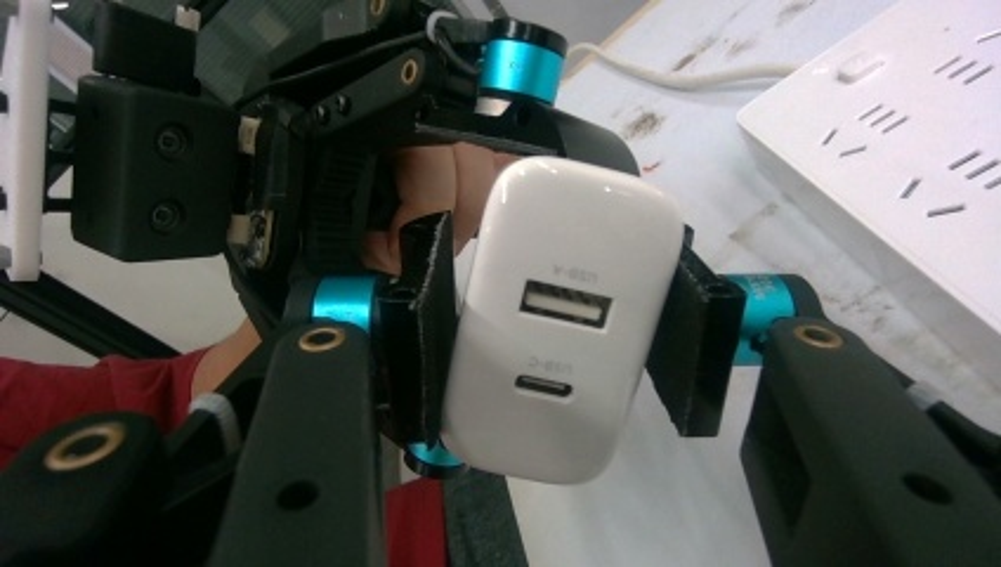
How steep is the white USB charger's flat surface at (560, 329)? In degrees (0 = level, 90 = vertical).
69°

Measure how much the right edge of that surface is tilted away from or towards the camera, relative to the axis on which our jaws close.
Towards by 1°

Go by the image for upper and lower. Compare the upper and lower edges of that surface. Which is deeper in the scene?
Lower

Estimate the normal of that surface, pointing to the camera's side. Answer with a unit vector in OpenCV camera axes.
x=-0.01, y=0.19, z=-0.98

